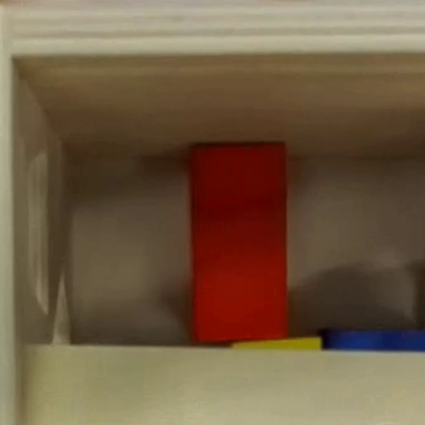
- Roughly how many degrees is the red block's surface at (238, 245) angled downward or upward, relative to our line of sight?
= 1 deg up
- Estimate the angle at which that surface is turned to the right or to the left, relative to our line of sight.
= 1 deg left
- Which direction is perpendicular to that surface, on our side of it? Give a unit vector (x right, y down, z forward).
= [-0.04, -0.05, -1.00]
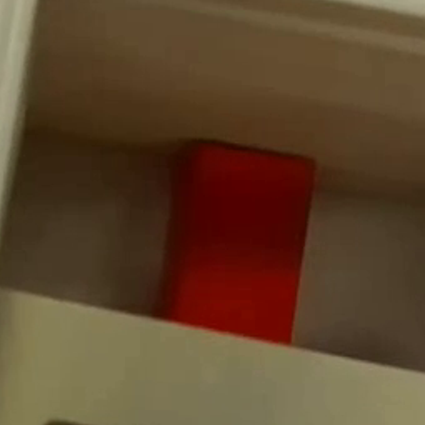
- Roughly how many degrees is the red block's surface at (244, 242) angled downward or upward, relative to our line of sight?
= 6 deg up
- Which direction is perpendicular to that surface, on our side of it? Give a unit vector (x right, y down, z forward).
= [0.11, -0.13, -0.99]
